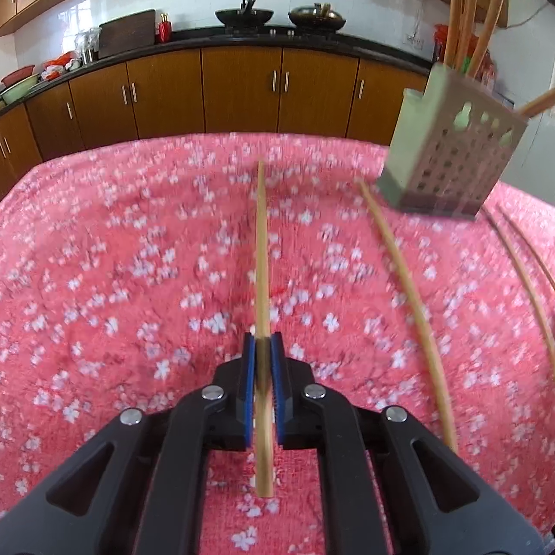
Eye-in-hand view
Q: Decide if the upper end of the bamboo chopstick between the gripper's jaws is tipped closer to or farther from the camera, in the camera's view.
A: Farther
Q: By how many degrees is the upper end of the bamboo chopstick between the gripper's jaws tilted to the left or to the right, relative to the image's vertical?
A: 1 degree left
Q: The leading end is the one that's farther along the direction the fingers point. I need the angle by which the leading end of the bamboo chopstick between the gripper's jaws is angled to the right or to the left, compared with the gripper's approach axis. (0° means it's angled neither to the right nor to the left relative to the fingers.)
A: 0 degrees
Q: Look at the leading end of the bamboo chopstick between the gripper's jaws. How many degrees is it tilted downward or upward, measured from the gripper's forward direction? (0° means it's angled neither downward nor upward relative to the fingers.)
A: 34 degrees up
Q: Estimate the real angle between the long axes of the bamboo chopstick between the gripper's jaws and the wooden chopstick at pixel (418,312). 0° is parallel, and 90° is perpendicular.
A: 3 degrees
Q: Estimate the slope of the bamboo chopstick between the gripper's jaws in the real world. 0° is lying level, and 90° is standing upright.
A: 3 degrees
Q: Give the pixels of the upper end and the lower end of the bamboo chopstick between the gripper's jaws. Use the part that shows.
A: (260,161) and (264,497)
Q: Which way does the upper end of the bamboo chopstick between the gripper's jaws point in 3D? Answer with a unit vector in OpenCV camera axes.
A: x=-0.05, y=-0.77, z=0.64
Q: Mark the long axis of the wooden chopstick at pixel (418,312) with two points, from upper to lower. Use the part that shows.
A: (357,178) and (451,455)
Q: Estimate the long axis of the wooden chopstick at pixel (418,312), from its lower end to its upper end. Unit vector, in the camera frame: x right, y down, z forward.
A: x=-0.07, y=-0.79, z=0.60
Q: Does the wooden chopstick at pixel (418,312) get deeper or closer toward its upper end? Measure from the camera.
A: Deeper
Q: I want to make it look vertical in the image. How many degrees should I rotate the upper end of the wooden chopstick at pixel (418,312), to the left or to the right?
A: Turn it 19 degrees right
